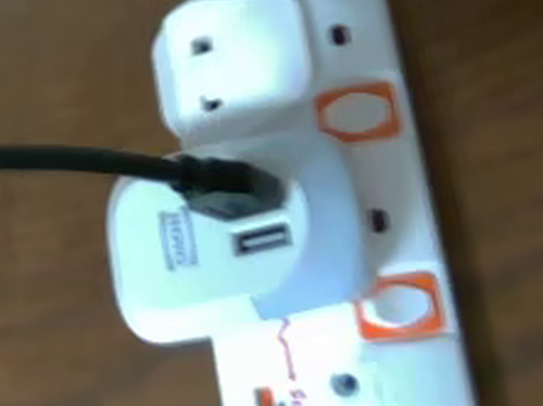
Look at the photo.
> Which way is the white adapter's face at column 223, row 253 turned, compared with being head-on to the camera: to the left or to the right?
to the left
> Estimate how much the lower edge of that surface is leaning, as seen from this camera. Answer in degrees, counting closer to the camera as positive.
5
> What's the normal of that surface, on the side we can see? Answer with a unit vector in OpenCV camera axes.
x=-0.27, y=-0.14, z=-0.95
